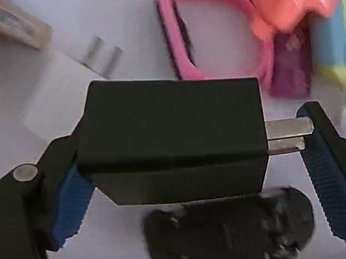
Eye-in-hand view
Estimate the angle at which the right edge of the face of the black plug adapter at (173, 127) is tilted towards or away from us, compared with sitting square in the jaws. 2 deg towards us.
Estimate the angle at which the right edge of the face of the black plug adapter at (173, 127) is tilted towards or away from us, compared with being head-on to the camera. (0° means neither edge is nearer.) 6 deg towards us.
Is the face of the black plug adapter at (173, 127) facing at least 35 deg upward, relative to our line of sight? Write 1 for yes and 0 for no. 0
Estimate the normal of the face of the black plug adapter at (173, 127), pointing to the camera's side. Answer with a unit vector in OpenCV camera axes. [-0.10, -0.43, -0.90]
